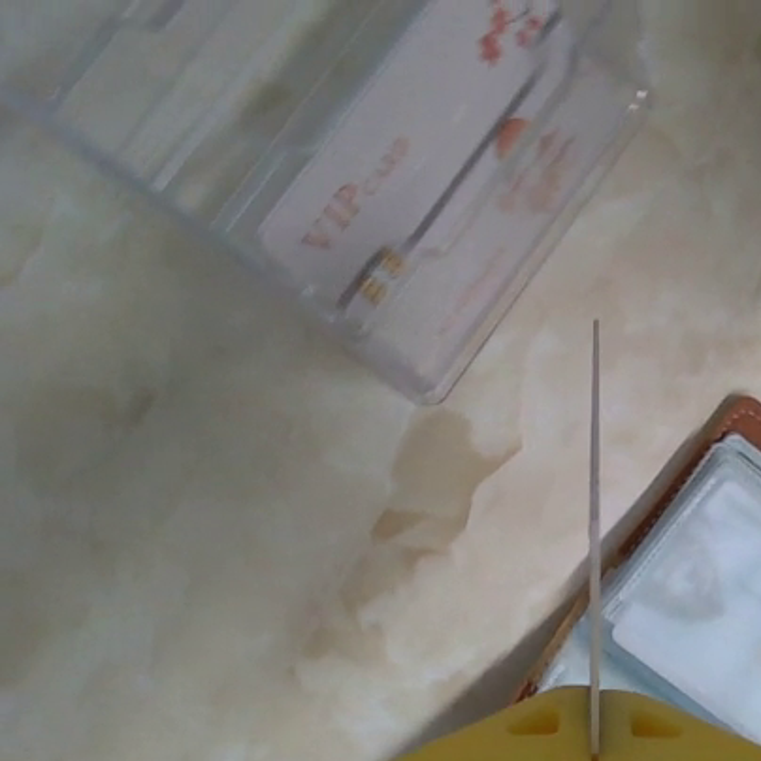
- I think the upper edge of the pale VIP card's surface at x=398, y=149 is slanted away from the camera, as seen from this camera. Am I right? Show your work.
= Normal (right, down, forward): (0.47, 0.35, -0.81)
Result: No
